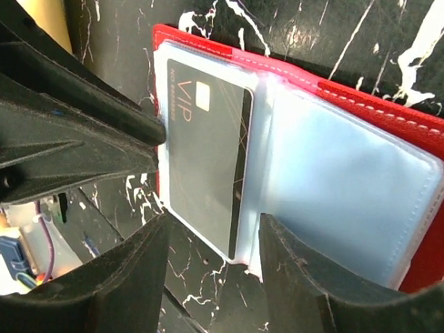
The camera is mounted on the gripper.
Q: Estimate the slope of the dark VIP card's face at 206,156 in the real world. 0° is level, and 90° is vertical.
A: 2 degrees
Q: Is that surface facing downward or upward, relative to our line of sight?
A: downward
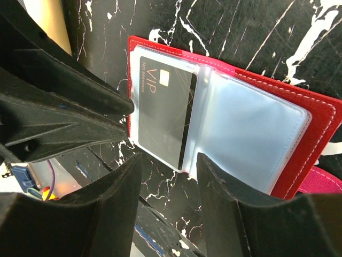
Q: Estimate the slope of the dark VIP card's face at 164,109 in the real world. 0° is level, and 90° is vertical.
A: 1 degree
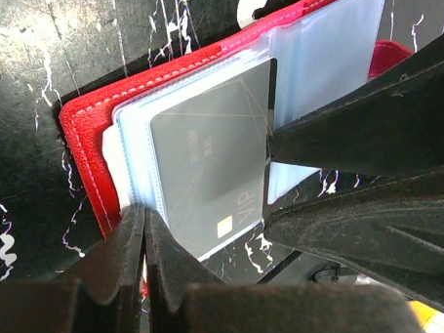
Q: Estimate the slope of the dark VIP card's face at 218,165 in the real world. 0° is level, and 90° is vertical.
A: 0 degrees
